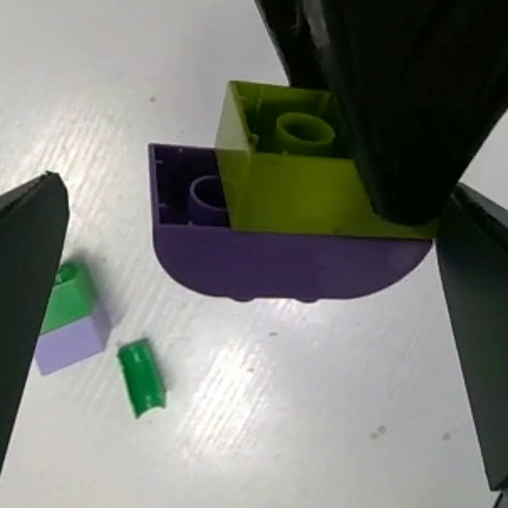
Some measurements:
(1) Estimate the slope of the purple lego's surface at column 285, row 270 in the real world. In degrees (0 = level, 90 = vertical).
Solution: 29°
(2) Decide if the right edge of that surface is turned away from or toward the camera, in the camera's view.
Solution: away from the camera
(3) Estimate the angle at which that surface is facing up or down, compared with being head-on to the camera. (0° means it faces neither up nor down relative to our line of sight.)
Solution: 44° down
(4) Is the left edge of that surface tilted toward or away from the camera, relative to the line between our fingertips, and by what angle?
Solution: 8° toward the camera
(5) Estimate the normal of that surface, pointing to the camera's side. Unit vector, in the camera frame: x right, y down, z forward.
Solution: x=0.10, y=0.67, z=-0.73
